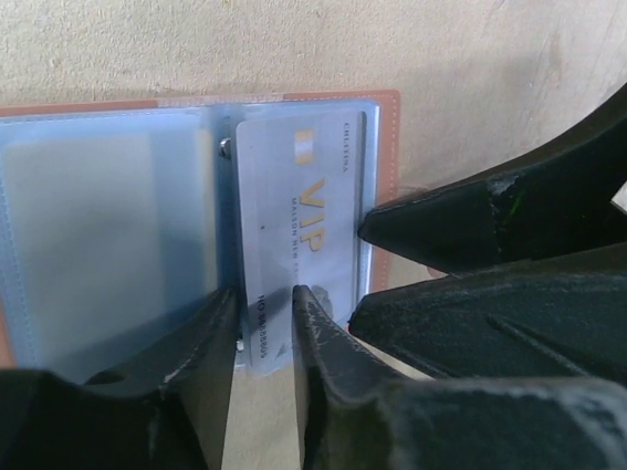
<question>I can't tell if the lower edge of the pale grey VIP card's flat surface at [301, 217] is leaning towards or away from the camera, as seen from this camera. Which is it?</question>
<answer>Away</answer>
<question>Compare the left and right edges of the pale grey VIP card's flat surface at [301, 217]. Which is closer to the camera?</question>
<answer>Left</answer>
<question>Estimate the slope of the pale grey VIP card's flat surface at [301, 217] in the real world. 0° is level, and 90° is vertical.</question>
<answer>3 degrees</answer>
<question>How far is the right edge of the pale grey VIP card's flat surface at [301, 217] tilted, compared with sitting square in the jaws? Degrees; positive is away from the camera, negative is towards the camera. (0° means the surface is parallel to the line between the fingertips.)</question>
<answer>37</answer>
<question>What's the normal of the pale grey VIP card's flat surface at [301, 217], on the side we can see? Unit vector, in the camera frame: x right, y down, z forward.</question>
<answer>x=0.65, y=0.26, z=-0.71</answer>
